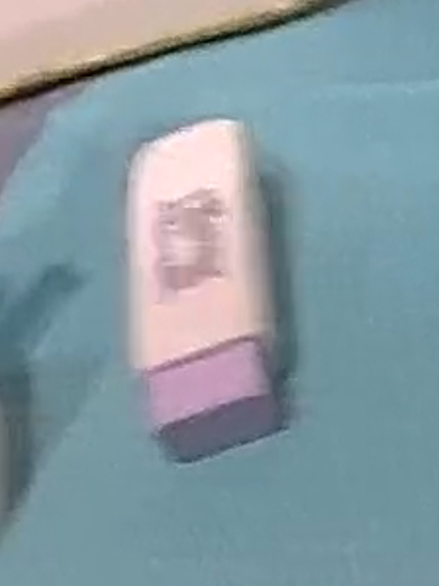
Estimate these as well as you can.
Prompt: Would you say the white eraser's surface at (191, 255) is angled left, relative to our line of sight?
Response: Yep.

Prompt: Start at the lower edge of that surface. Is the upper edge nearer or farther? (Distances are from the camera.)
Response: Farther.

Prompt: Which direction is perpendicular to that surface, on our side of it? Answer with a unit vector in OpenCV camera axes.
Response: x=-0.38, y=-0.66, z=-0.65

